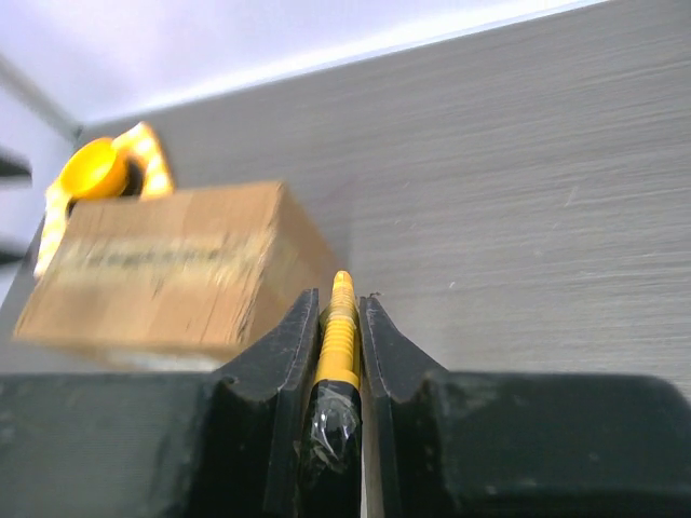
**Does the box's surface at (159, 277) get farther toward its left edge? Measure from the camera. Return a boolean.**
true

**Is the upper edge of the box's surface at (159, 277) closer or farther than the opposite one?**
farther

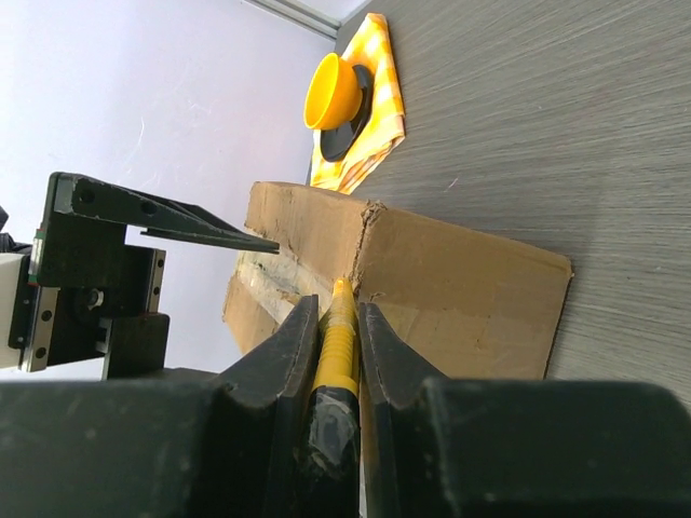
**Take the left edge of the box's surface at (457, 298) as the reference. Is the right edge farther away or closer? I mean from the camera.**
farther away

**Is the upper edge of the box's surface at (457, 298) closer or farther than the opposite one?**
closer

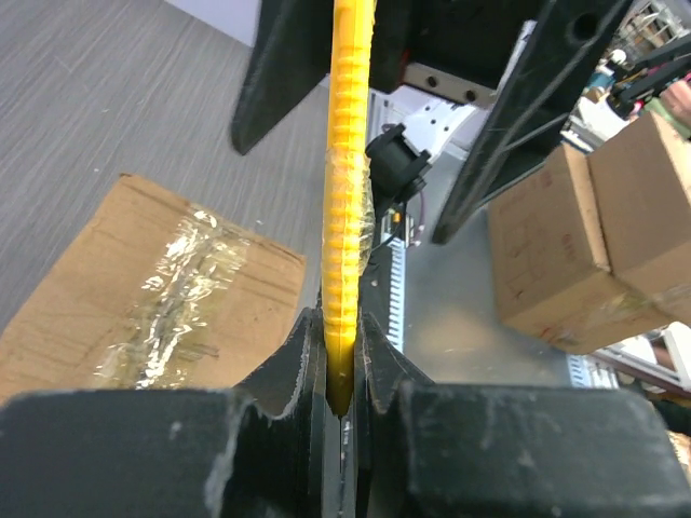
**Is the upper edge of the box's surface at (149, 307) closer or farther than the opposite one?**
farther

